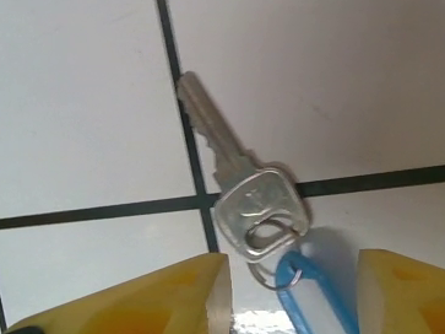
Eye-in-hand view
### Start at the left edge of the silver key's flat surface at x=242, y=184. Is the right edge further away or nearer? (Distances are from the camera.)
Nearer

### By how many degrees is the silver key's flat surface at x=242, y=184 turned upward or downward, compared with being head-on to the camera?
15° downward

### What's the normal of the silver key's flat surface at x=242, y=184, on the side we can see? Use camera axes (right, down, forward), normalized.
[-0.53, 0.20, -0.82]

